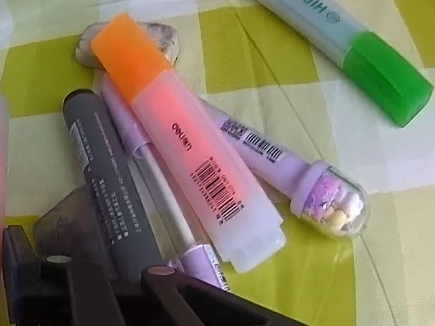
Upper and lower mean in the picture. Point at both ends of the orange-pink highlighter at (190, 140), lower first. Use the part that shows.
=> (262, 262) and (107, 23)
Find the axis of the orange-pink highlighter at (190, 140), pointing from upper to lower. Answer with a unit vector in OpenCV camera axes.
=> (0.52, 0.77, -0.37)
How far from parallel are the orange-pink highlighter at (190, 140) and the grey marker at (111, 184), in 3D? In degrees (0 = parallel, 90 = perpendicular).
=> 11 deg.
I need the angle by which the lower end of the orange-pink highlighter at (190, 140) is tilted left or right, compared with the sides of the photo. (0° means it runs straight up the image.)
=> 33 deg right.
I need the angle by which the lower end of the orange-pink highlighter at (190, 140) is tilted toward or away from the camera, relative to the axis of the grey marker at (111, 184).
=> 10 deg away from the camera.
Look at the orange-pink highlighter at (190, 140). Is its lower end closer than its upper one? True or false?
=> True.
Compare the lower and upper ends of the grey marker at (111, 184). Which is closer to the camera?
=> The lower end.
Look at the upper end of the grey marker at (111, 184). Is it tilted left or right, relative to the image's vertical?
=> Left.
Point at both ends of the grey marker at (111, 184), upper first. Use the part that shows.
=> (77, 90) and (142, 278)
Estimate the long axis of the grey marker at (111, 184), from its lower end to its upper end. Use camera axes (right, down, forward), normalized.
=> (-0.41, -0.75, 0.52)
